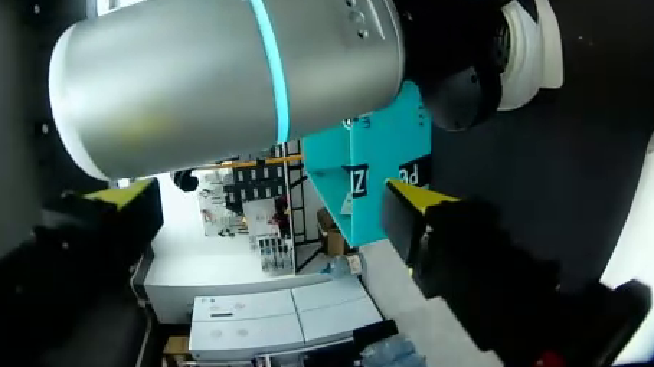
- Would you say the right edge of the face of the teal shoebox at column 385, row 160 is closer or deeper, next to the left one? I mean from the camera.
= Deeper.
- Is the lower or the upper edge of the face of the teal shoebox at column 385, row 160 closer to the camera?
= Upper.
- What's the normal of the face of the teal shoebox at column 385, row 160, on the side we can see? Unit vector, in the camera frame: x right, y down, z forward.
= (0.29, 0.36, -0.89)
